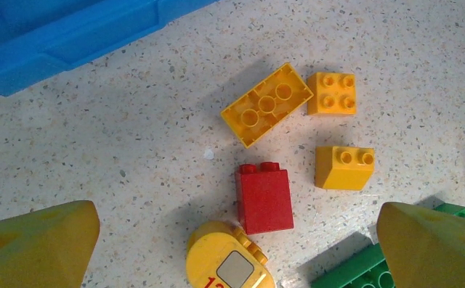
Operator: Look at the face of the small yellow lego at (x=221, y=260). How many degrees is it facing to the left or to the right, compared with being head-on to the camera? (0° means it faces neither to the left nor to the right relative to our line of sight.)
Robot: 5° to the right
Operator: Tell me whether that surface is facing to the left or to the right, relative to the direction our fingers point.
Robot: to the right
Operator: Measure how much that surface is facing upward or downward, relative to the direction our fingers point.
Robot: 36° upward
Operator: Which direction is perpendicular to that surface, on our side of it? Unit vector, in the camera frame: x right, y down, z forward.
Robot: [0.11, -0.04, -0.99]
